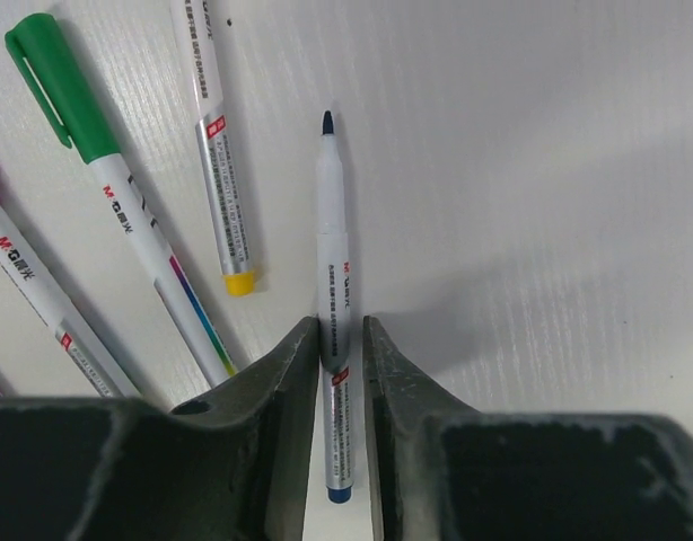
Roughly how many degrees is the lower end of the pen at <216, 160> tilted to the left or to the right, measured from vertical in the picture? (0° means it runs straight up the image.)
Right by 10 deg

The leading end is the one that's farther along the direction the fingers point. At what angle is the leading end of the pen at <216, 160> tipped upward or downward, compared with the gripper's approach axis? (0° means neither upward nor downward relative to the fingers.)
Up by 55 deg

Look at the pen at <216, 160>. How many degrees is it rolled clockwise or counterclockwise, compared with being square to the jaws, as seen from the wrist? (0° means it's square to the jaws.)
CCW by 8 deg

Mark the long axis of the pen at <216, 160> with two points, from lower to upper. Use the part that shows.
<241, 295> and <187, 0>

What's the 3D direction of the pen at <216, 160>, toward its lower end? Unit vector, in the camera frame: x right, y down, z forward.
[0.12, 0.96, 0.24]

